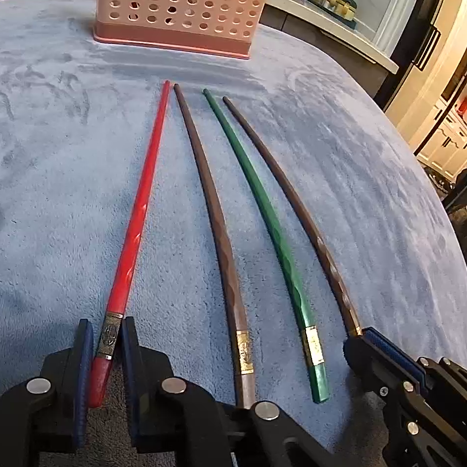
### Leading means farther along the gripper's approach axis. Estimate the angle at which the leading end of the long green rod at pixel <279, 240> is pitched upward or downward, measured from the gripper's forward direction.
45° upward

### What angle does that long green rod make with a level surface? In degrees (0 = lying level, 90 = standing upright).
0°

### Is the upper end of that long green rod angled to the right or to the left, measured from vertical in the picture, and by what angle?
21° to the left

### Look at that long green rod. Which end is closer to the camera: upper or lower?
The lower end

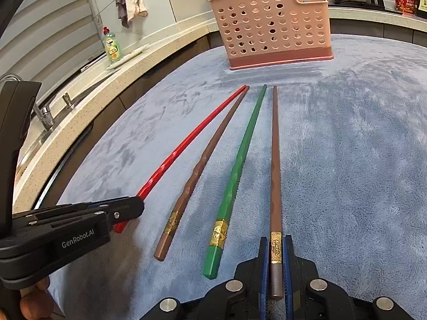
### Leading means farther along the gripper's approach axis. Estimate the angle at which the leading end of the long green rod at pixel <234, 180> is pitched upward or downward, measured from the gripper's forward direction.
38° upward

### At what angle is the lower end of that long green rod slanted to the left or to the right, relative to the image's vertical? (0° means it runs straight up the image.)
16° to the left

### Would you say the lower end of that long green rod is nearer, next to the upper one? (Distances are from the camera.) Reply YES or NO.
YES

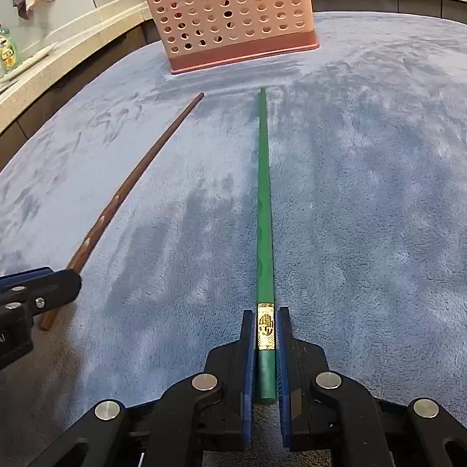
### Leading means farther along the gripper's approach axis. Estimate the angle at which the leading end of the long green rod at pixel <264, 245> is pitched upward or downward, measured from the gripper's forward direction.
36° upward

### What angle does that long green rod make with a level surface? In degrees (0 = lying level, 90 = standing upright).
1°

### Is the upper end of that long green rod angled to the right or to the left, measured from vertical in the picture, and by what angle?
1° to the left

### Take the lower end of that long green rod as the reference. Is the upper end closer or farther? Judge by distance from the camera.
Farther

